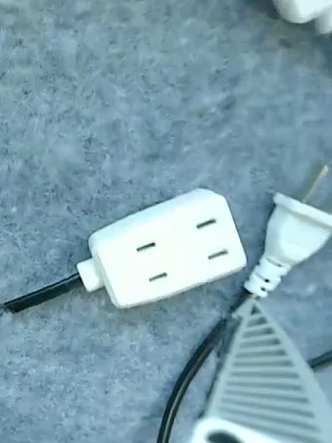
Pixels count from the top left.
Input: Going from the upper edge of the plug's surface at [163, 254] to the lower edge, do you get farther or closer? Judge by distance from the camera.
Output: Farther
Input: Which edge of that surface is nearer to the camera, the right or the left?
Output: Left
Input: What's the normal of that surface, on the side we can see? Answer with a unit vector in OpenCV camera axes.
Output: (0.21, 0.09, -0.97)
